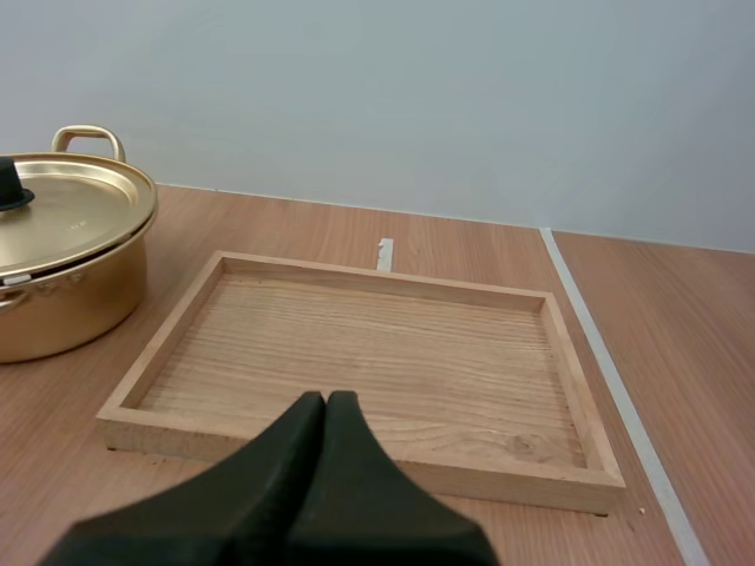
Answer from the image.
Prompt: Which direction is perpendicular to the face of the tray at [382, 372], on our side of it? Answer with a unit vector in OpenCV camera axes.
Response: [0.09, -0.81, -0.59]

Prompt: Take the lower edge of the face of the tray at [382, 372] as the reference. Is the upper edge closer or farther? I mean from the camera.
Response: farther

